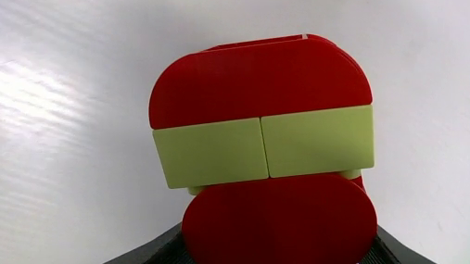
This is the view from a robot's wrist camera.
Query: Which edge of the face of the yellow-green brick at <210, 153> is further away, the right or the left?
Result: the left edge
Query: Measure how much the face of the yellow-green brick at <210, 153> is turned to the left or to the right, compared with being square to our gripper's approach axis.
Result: to the right by 1 degree
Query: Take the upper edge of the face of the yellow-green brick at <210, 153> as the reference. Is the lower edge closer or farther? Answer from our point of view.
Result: farther
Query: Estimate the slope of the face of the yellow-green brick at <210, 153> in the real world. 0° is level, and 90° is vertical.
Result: 22 degrees
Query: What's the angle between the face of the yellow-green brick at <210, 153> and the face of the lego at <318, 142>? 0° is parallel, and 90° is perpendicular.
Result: 2 degrees
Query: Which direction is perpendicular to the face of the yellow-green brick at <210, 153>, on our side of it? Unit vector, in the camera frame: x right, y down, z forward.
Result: [-0.14, 0.30, -0.94]
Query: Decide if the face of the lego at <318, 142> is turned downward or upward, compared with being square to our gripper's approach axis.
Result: upward
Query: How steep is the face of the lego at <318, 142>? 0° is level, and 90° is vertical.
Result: 20 degrees
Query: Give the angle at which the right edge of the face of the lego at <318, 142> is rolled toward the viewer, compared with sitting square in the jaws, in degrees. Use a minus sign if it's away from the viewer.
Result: -3
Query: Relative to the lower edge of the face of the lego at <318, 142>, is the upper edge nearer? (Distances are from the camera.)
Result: yes
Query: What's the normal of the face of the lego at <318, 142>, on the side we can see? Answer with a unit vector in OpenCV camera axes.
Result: [-0.11, 0.30, -0.95]
